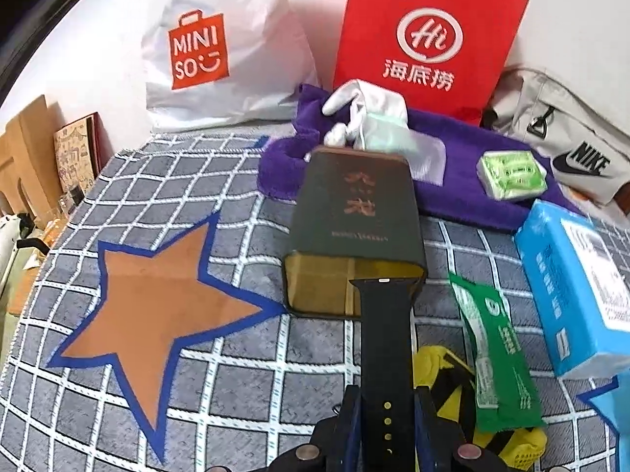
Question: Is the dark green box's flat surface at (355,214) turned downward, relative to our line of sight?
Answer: No

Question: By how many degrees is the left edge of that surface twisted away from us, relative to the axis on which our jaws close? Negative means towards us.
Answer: -11

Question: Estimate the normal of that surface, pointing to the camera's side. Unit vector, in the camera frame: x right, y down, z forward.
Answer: [0.02, -0.71, -0.70]

